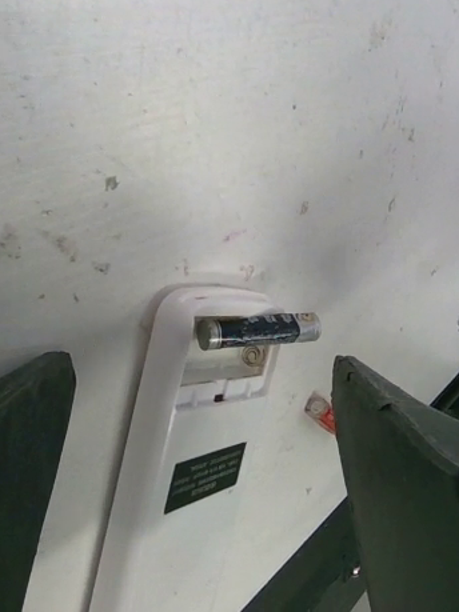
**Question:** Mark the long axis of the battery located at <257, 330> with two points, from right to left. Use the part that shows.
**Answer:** <320, 325> and <195, 335>

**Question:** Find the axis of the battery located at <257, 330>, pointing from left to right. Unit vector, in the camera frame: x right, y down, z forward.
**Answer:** x=0.81, y=-0.04, z=0.59

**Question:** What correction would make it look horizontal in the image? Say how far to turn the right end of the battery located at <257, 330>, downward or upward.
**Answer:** turn it 5° down

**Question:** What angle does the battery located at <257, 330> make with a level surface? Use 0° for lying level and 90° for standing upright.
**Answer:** 15°

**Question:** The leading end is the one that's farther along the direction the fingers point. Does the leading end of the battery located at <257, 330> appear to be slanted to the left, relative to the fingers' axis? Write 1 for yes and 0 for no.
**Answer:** 0

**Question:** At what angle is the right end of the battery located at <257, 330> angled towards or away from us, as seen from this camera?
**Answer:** 39° away

